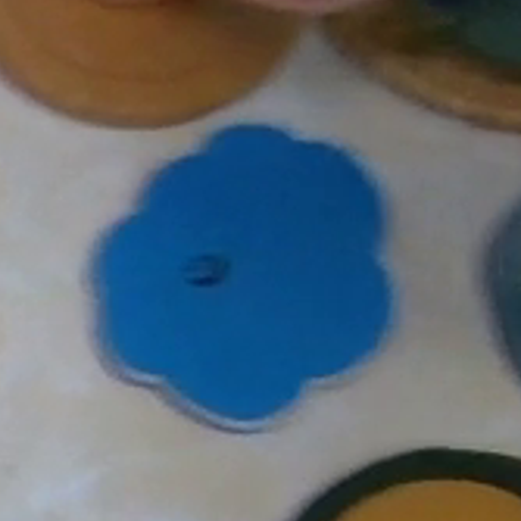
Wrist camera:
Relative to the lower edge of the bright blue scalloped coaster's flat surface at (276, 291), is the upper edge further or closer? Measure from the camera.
Further.

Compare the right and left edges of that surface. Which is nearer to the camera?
The left edge.

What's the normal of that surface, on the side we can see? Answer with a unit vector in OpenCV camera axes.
(0.45, -0.46, -0.77)

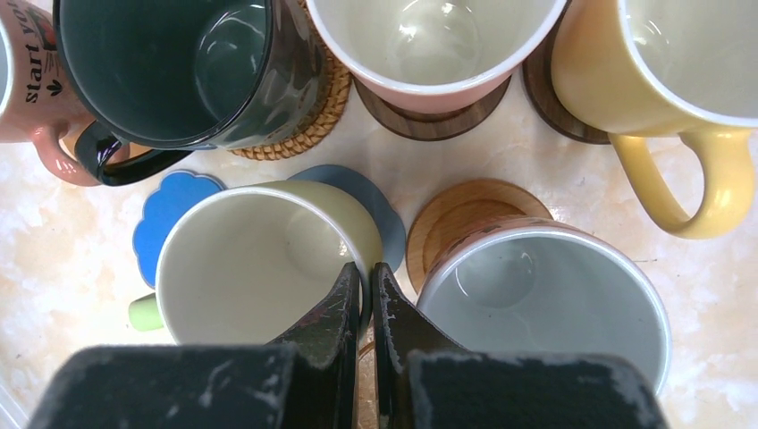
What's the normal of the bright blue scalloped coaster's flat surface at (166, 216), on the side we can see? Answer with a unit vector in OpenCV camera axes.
(-0.14, 0.14, -0.98)

